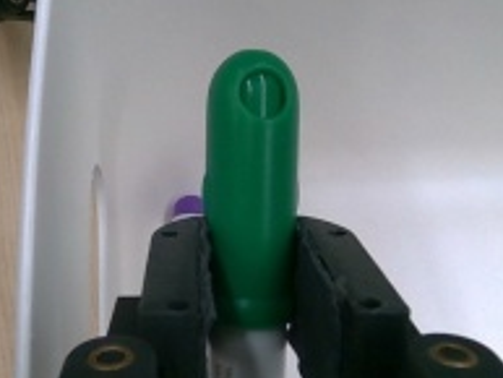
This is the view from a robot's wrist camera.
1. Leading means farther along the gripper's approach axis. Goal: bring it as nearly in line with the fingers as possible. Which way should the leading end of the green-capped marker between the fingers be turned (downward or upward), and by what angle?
Turn it 74° downward.
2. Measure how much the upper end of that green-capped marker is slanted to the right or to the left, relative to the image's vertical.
1° to the right.
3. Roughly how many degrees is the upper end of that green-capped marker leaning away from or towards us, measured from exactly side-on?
2° away from us.
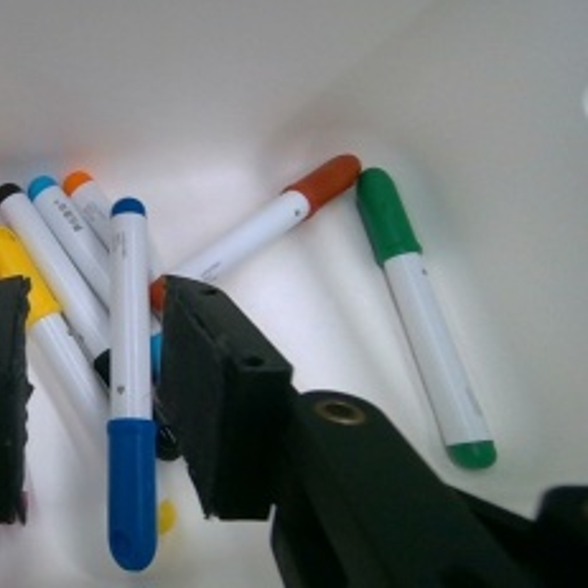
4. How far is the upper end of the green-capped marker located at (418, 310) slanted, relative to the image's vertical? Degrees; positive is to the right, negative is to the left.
-20
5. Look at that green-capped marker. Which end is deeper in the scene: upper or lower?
The upper end.
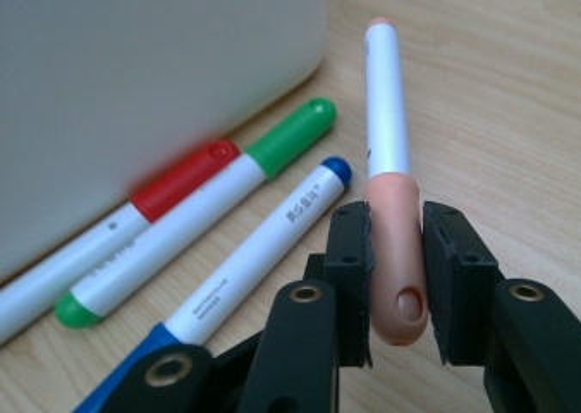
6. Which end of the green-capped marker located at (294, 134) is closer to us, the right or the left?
The left end.
